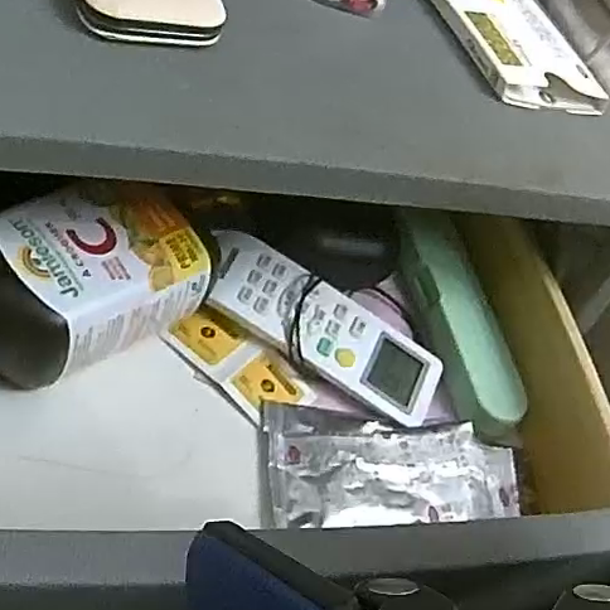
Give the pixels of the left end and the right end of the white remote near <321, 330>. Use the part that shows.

<207, 253> and <432, 409>

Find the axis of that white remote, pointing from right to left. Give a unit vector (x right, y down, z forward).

[-0.83, -0.55, -0.11]

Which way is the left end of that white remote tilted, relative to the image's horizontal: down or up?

Up.

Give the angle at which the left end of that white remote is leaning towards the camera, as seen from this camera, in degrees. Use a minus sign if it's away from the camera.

8

